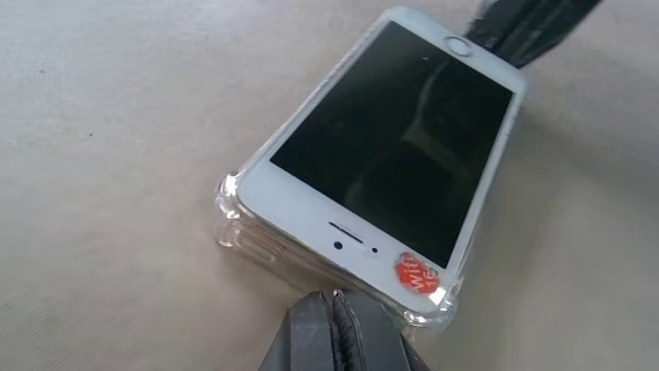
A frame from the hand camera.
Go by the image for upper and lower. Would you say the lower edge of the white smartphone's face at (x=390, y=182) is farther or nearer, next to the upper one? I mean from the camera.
nearer
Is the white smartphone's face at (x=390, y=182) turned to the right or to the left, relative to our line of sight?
right
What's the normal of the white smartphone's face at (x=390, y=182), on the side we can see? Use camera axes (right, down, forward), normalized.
x=0.34, y=-0.59, z=-0.73
